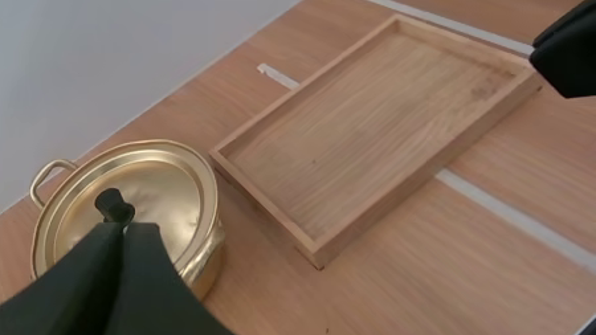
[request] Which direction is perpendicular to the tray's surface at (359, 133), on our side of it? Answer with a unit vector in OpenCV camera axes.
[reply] (-0.21, -0.62, -0.76)
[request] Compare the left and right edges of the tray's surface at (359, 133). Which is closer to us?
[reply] The right edge.
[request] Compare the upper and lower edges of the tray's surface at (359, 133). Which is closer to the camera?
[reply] The lower edge.
